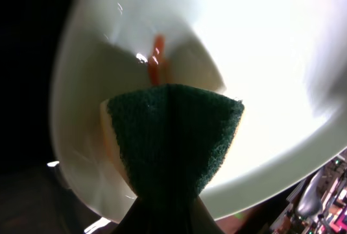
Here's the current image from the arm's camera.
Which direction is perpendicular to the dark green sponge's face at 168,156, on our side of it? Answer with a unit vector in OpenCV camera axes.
(0.06, -0.06, -1.00)
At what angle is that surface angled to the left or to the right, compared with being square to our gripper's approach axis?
right by 2 deg
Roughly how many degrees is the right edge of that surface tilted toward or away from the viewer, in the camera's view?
away by 2 deg
